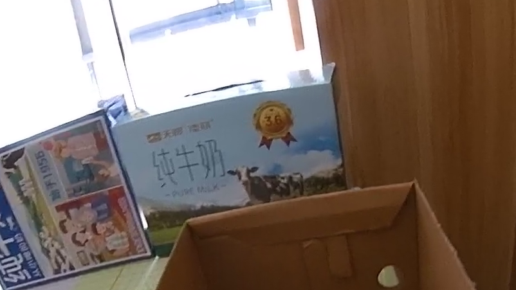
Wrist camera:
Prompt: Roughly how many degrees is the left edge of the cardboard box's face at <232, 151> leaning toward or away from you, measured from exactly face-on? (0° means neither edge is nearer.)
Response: Away from me by 14 degrees.

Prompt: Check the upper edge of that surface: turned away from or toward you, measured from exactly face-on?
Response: Toward me.

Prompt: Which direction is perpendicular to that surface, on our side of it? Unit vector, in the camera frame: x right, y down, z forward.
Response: (-0.18, 0.31, -0.93)

